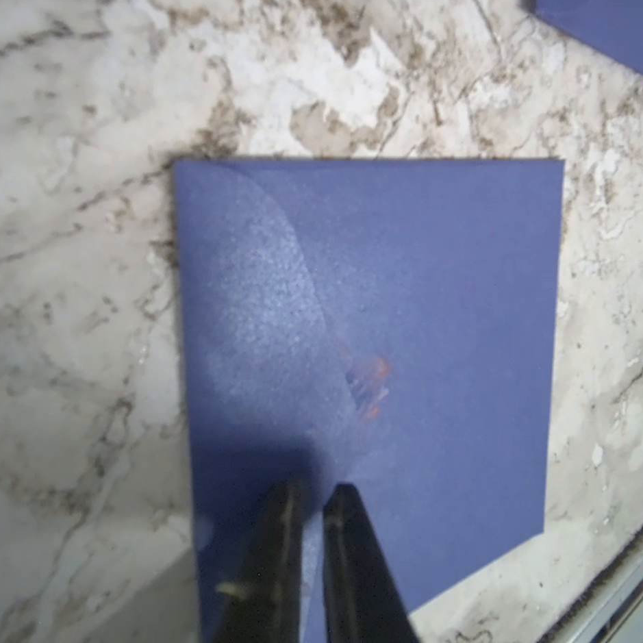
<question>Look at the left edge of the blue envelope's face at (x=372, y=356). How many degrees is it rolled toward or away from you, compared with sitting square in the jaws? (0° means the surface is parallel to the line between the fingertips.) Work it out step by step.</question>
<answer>Normal (right, down, forward): (0.51, 0.25, -0.82)
Line between the fingertips: (1.00, -0.01, 0.03)
Result: toward me by 29 deg</answer>
